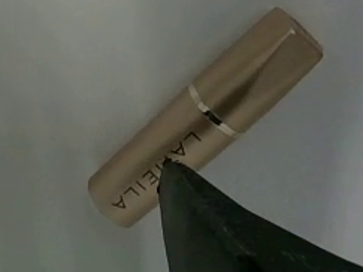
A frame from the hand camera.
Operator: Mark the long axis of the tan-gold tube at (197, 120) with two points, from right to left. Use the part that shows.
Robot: (305, 30) and (96, 204)
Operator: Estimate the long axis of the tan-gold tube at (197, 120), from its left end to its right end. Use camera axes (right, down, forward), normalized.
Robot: x=0.72, y=-0.61, z=-0.34
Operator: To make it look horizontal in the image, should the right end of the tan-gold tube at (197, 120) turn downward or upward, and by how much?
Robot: turn it 40° downward
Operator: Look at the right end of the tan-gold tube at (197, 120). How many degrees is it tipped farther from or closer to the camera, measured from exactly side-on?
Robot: 19° closer to the camera
